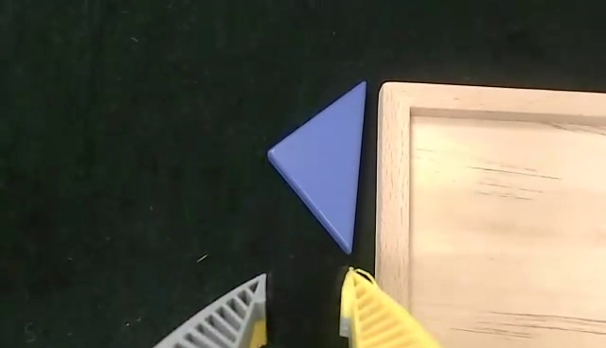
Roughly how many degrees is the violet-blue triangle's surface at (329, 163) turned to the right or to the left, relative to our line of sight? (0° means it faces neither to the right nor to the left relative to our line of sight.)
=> To the right by 6°
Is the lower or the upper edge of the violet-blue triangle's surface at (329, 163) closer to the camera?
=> The lower edge
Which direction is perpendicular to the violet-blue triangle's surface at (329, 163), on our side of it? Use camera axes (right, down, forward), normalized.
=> x=0.04, y=-0.29, z=-0.96
